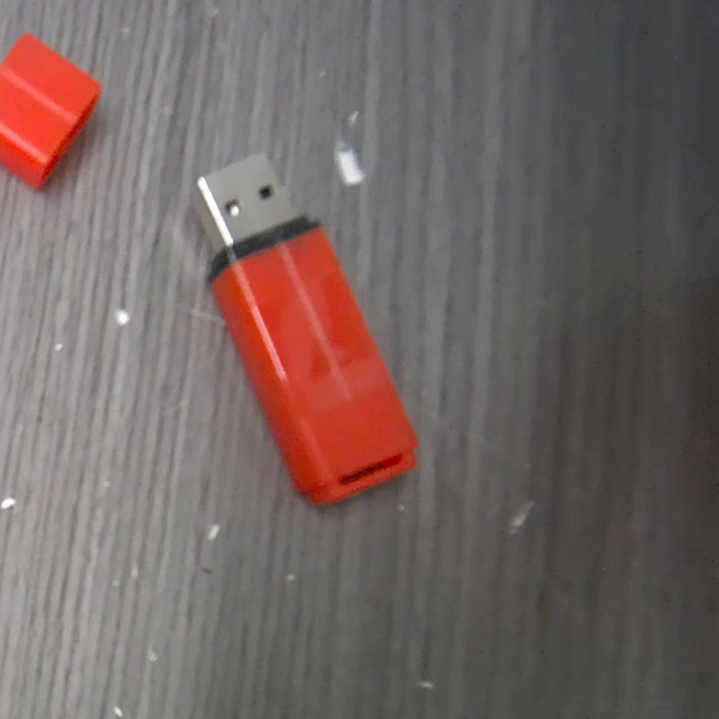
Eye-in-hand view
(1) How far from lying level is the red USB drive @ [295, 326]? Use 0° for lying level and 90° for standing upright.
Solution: 1°.
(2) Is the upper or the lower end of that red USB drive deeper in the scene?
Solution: Upper.
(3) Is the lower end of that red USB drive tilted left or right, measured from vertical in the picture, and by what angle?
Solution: 25° right.
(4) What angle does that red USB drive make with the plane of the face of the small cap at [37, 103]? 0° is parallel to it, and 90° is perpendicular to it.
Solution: 1°.
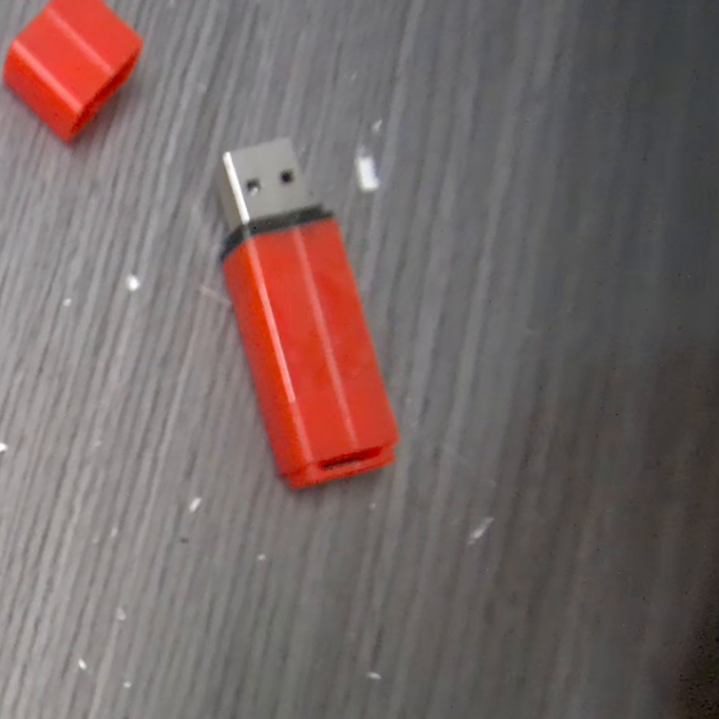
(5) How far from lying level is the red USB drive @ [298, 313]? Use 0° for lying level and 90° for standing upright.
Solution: 1°.
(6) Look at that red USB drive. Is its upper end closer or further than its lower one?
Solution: Further.
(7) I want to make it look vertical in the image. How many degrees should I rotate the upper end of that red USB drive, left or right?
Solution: Turn it 16° right.
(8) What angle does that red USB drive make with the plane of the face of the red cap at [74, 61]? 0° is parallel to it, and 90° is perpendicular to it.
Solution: 2°.
